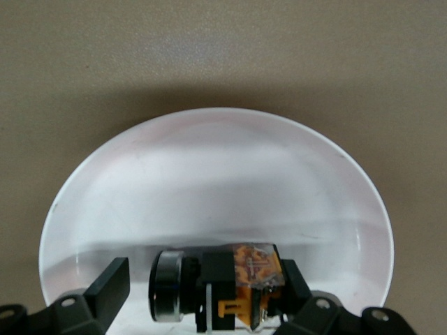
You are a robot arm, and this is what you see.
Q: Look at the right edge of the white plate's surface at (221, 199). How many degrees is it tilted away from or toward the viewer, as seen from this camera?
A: 1 degree away from the viewer.
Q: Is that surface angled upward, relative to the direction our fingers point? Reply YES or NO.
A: NO
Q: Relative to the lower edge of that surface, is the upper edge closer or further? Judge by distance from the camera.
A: Closer.
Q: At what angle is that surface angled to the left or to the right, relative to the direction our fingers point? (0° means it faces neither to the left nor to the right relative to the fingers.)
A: 1 degree to the right.
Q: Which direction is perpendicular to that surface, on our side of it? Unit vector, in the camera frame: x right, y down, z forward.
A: (0.03, 0.30, -0.95)
